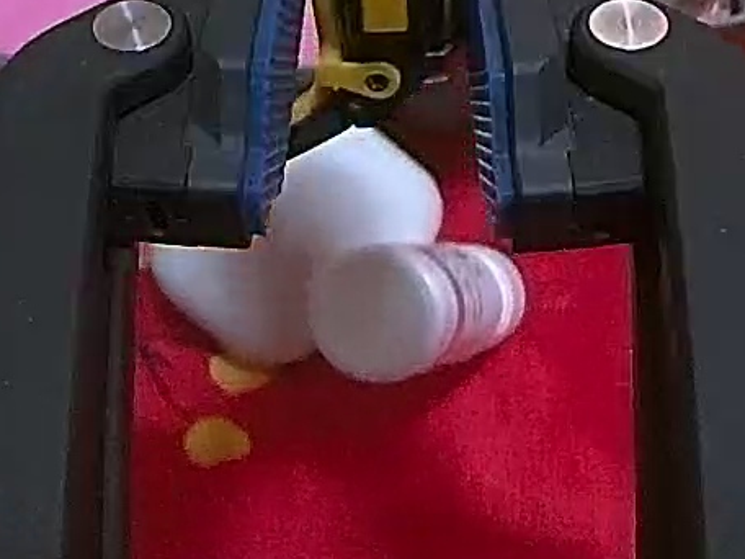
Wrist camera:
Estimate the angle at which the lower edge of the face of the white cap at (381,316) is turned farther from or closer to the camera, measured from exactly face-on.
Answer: 3 degrees farther
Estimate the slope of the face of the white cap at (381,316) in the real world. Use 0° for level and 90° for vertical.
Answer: 19 degrees
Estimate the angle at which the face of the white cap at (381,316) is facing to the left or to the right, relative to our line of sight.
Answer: 24 degrees left
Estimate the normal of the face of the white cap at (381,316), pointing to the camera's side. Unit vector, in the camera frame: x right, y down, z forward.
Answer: [-0.42, 0.01, -0.91]
